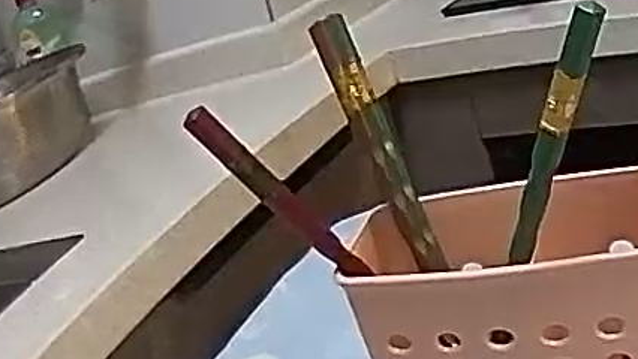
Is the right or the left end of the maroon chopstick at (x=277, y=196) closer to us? left
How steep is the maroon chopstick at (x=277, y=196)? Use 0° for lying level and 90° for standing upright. 65 degrees
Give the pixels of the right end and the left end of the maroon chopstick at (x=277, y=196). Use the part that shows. (x=367, y=281) and (x=188, y=111)
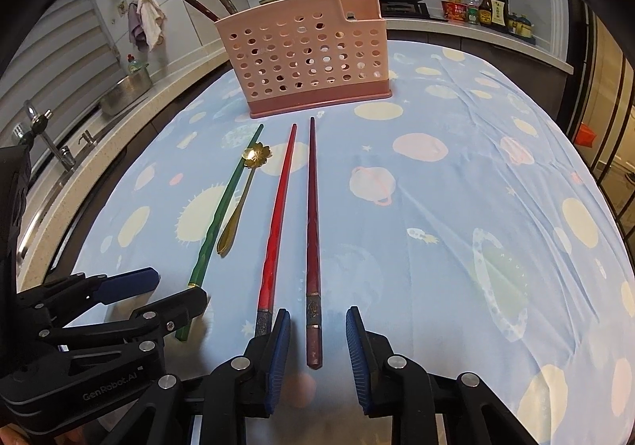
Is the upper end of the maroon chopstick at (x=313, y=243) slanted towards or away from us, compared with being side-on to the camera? away
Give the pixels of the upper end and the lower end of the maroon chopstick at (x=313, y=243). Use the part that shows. (x=312, y=117) and (x=314, y=369)
